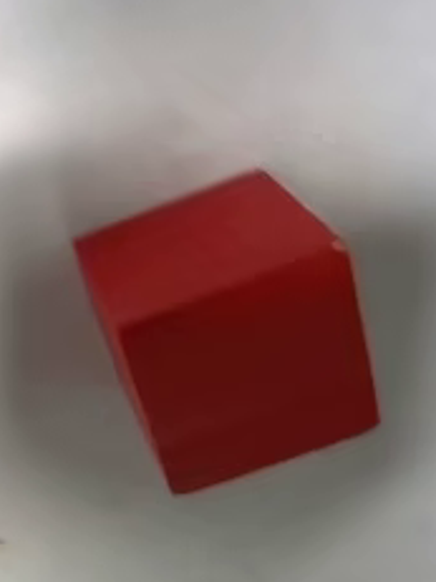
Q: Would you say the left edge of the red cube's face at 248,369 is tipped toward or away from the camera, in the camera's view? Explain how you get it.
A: Normal (right, down, forward): [0.28, 0.42, -0.86]
Result: Toward the camera.
